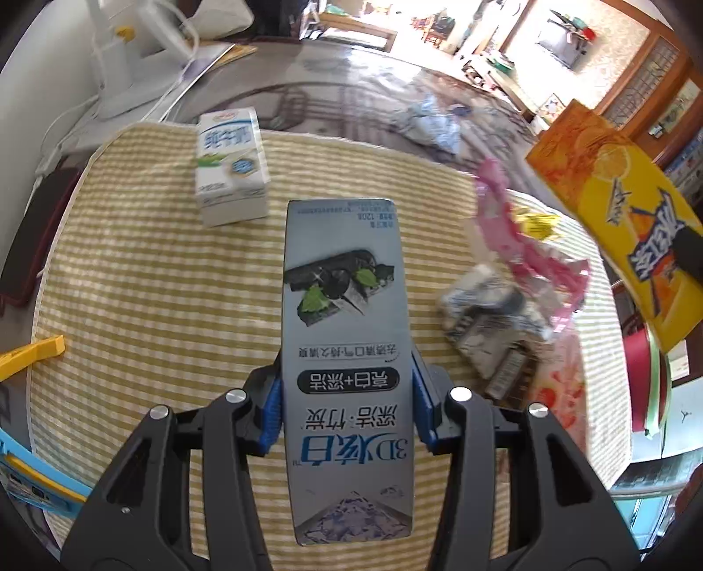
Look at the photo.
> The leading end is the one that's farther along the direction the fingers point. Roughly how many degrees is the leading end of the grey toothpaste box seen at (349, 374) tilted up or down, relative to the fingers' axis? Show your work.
Ends: upper (343, 198); lower (357, 545)
Axis, lower to upper (right, down, forward): [-0.04, -0.95, 0.32]
Fingers: [-0.02, -0.30, 0.95]
Result: up by 54 degrees
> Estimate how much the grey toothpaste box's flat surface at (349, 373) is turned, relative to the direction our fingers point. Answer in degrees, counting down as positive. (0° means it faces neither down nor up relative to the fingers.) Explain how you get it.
Normal (right, down, forward): [0.08, -0.32, -0.95]
Fingers: [-0.02, -0.30, 0.95]
Result: -36
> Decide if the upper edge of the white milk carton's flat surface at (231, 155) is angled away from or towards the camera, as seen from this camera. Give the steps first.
Normal (right, down, forward): [0.26, -0.39, -0.88]
Result: away from the camera
